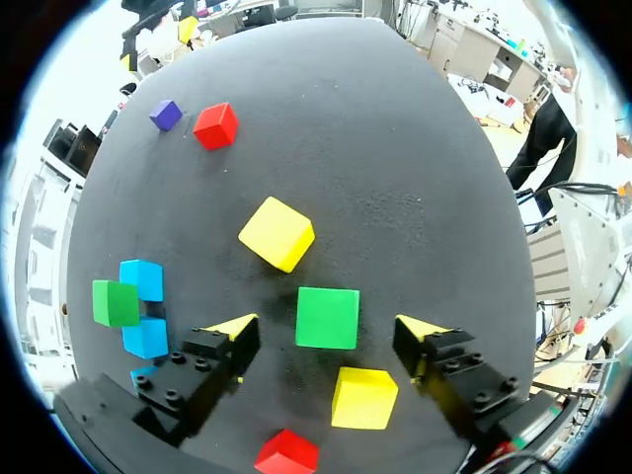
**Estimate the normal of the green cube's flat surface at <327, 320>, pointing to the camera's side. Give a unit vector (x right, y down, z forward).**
x=-0.08, y=-0.29, z=-0.96

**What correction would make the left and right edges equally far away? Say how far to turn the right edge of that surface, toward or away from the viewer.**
turn it away from the viewer by 1°

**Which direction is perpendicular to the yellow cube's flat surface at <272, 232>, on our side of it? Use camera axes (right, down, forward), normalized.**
x=-0.09, y=-0.29, z=-0.95

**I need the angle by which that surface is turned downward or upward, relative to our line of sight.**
upward by 19°

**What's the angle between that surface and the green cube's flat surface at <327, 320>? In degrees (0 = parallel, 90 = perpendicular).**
1°

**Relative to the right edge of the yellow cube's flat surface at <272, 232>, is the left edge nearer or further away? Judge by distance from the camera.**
further away

